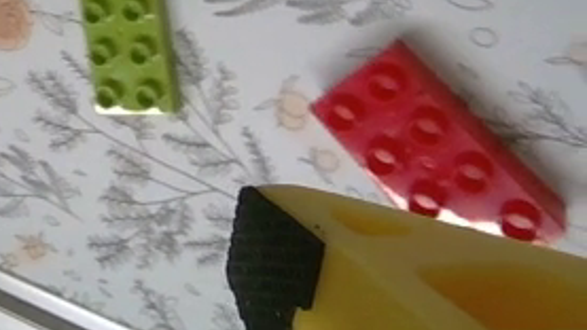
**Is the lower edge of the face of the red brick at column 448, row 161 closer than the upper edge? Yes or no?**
no

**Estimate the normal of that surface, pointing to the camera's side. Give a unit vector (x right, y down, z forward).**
(-0.26, 0.30, -0.92)

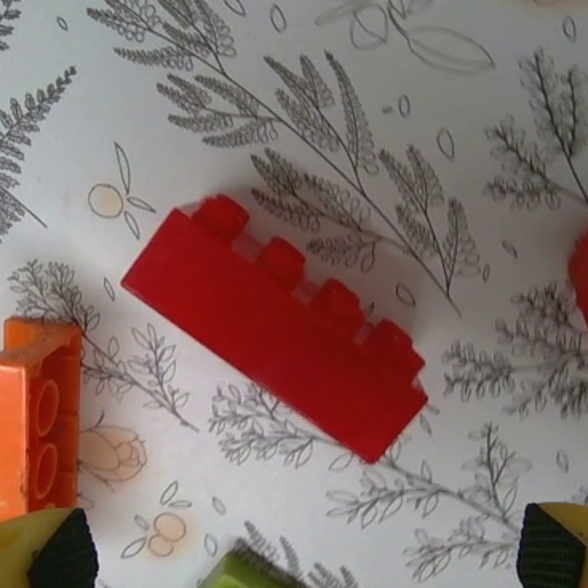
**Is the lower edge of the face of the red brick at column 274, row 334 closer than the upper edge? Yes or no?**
no

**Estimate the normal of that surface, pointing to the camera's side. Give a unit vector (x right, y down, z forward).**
(-0.04, 0.21, -0.98)

